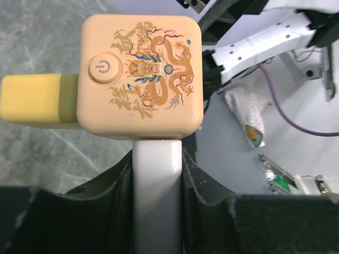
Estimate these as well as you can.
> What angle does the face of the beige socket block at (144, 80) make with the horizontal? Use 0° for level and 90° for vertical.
53°
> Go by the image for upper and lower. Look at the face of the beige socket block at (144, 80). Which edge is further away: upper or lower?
The upper edge
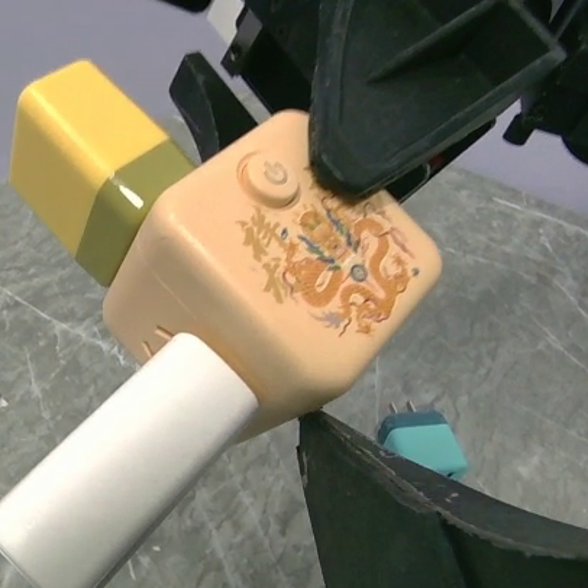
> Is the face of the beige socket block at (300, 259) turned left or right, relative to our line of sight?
Right
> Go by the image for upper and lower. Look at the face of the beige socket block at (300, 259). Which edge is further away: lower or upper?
The upper edge
